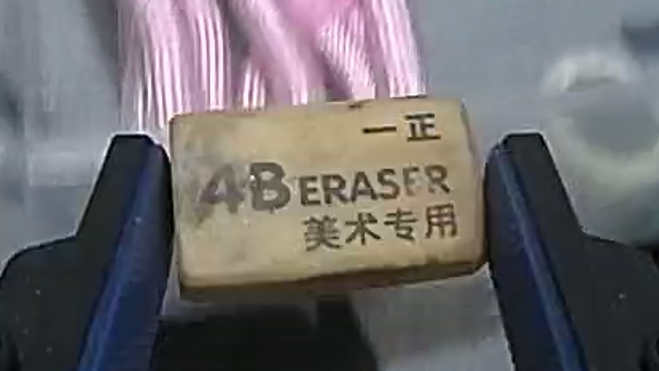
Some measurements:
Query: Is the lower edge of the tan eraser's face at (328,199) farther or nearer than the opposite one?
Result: Nearer
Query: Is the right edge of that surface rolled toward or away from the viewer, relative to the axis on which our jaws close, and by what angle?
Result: 7 degrees away
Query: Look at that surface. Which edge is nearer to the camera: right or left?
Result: Left
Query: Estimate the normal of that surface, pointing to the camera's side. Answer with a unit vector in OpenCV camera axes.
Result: [0.14, -0.28, -0.95]
